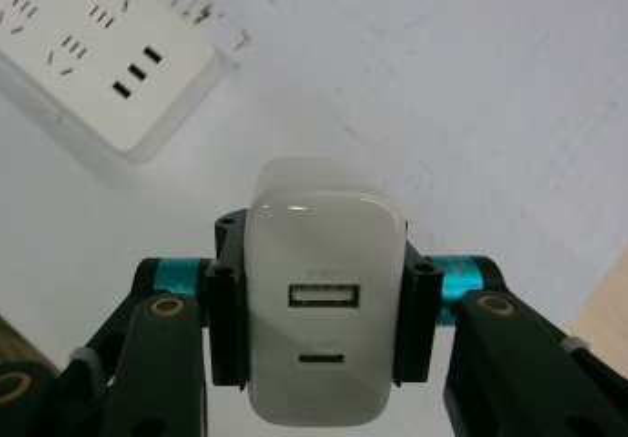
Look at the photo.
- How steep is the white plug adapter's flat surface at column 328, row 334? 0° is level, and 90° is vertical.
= 18°.
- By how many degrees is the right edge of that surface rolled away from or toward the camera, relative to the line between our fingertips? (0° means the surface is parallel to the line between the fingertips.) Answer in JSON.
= {"direction": "toward", "degrees": 2}
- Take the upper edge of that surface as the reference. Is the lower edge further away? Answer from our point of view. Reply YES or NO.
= YES
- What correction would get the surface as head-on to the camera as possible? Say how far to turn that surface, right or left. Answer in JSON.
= {"turn": "left", "degrees": 7}
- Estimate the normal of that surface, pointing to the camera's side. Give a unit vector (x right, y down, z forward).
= (0.08, 0.24, -0.97)
